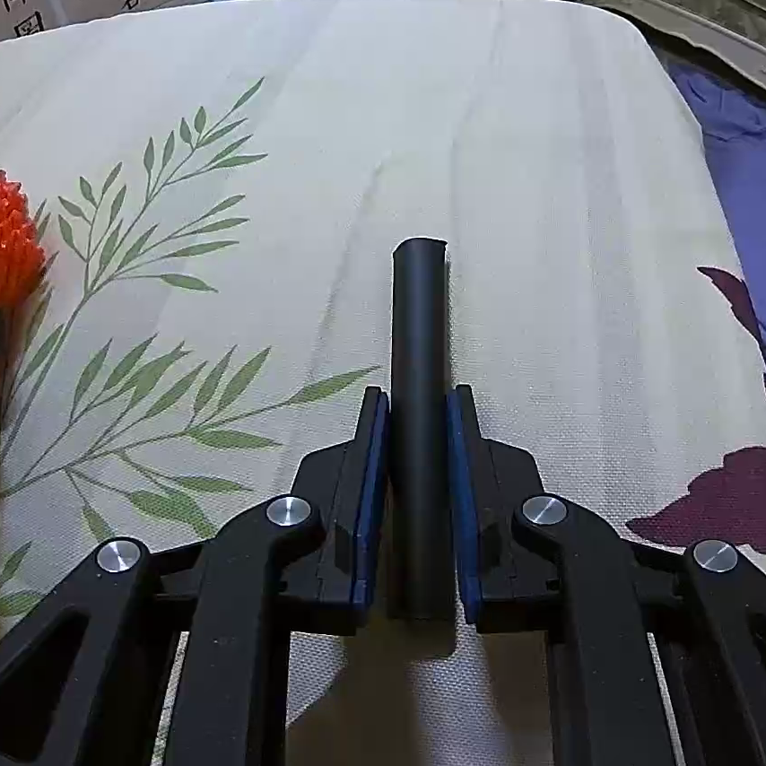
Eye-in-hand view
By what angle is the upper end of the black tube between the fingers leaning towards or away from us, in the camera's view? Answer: 23 deg away
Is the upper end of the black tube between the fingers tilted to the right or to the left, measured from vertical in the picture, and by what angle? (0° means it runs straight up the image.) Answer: 2 deg left
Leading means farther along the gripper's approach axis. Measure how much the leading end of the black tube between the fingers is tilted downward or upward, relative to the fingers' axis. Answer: 38 deg up
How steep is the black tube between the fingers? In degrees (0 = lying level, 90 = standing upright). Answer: 2 deg
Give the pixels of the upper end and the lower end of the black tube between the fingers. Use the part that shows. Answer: [415, 238] and [426, 620]
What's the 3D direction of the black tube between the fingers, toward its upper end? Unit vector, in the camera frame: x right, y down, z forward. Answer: [0.01, -0.90, 0.43]
